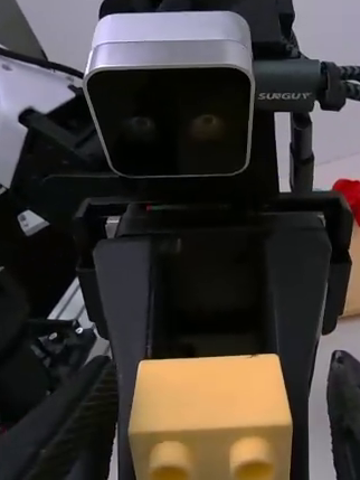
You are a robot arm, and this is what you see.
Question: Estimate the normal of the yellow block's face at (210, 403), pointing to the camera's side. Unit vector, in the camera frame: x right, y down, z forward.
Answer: x=-0.09, y=-0.82, z=-0.56

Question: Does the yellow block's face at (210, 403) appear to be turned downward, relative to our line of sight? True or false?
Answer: False

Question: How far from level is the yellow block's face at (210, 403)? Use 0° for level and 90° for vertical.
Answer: 20°

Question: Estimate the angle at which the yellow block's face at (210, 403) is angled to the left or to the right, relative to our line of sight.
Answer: Left by 4°

